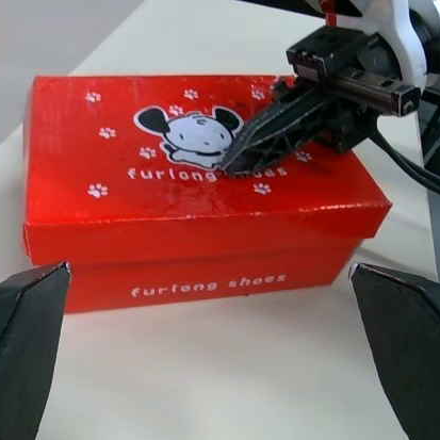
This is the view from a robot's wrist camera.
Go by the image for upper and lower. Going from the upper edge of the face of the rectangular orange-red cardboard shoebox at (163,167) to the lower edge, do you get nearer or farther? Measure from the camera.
Nearer.
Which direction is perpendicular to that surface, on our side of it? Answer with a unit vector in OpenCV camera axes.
(0.17, -0.69, -0.70)
